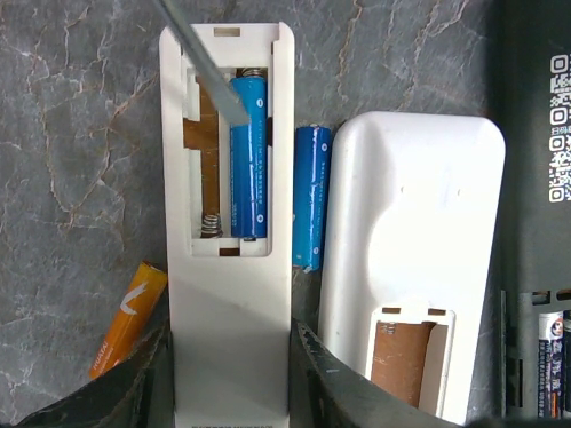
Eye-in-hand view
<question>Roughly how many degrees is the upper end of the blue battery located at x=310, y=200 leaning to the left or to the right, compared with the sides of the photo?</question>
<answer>3 degrees to the right</answer>
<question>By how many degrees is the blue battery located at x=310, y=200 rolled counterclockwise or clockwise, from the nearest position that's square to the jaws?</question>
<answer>3 degrees clockwise</answer>
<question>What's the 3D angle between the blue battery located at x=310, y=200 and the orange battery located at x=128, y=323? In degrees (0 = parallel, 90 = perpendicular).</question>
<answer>28 degrees</answer>
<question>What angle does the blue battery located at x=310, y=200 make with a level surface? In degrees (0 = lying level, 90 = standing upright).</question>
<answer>3 degrees</answer>
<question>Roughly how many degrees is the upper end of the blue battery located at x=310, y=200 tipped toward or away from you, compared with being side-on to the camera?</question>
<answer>1 degree away from me</answer>
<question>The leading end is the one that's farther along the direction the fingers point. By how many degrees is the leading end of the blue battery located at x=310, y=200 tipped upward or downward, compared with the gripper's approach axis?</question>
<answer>49 degrees upward</answer>
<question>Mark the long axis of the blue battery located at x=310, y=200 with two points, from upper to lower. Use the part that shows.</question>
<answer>x=314, y=125 and x=306, y=271</answer>
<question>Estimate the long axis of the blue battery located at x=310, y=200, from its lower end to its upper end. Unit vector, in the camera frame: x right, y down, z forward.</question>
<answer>[0.05, -1.00, -0.01]</answer>
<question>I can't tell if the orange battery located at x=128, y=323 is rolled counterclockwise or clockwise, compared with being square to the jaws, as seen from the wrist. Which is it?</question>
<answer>clockwise</answer>
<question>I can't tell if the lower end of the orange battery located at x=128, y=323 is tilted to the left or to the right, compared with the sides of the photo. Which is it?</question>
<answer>to the left</answer>
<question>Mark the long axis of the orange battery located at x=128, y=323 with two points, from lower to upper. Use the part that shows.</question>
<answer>x=97, y=380 and x=157, y=268</answer>
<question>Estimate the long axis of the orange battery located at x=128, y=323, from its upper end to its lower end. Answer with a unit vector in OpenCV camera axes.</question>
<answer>[-0.50, 0.86, 0.05]</answer>
